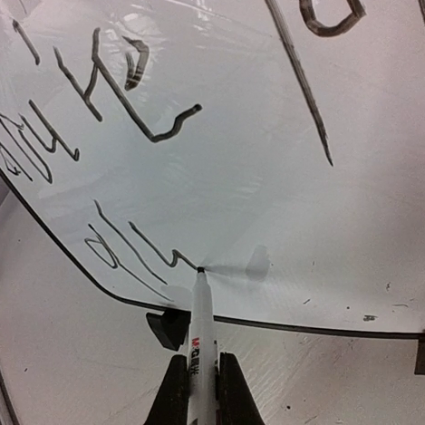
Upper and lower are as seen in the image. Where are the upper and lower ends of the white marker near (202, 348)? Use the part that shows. (202, 272) and (203, 424)
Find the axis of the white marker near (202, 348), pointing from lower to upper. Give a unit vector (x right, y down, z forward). (-0.03, -0.35, 0.94)
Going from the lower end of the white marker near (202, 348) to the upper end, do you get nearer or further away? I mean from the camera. Further away.
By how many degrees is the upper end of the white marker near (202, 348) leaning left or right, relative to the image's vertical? 1 degree left.
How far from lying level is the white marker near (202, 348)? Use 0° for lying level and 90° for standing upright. 35 degrees.
